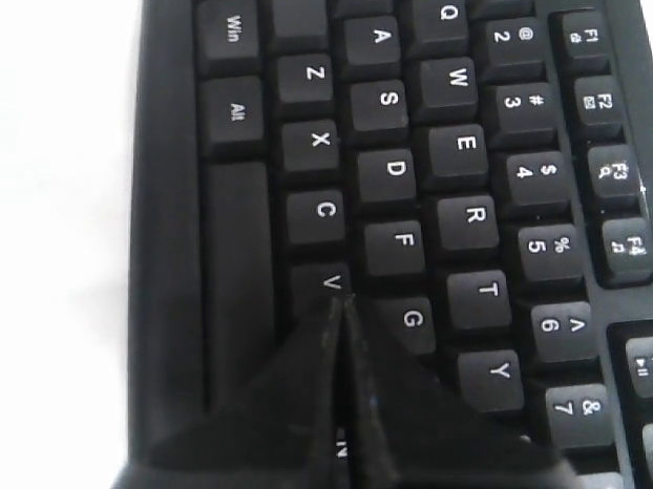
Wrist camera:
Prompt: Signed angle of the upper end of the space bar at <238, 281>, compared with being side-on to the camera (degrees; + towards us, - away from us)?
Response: -5

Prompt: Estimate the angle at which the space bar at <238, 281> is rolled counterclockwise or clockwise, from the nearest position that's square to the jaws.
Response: 5° CCW

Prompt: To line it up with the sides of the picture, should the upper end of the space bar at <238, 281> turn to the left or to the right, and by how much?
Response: Turn it 1° right

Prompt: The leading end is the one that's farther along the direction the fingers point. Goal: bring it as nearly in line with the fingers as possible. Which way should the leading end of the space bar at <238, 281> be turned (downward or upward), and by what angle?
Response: Turn it 58° down

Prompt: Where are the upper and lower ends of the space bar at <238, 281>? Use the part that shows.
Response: <235, 162> and <240, 408>

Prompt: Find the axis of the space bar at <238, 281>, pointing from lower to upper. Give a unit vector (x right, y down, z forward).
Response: (-0.05, -0.99, 0.14)

